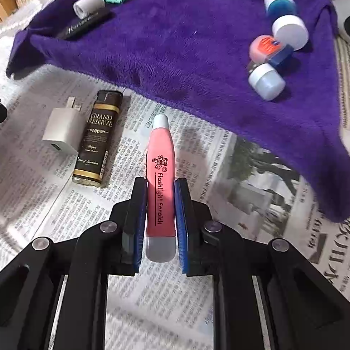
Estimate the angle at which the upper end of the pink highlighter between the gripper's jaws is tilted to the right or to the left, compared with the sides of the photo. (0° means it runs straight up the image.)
0°
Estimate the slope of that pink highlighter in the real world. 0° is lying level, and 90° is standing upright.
4°
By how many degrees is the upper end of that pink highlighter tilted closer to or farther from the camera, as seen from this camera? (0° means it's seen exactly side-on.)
18° farther from the camera
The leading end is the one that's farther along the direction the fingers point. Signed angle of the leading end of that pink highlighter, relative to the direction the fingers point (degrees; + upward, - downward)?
44
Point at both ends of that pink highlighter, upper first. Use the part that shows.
(161, 114) and (160, 262)
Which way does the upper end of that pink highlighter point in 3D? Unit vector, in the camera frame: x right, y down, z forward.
[-0.02, -0.94, 0.33]
